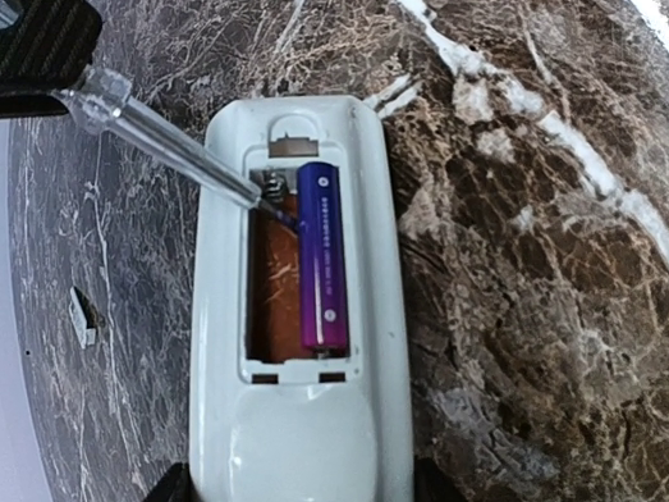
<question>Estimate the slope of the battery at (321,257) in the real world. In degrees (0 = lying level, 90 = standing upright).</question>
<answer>13°.</answer>
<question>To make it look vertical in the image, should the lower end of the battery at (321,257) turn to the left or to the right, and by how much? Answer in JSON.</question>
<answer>{"turn": "left", "degrees": 3}</answer>
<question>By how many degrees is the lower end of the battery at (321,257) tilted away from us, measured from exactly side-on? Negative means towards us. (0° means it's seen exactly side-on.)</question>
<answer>-20</answer>
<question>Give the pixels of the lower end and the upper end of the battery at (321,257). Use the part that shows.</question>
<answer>(326,352) and (315,162)</answer>
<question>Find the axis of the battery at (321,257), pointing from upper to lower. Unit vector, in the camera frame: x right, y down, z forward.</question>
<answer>[0.07, 0.94, -0.34]</answer>
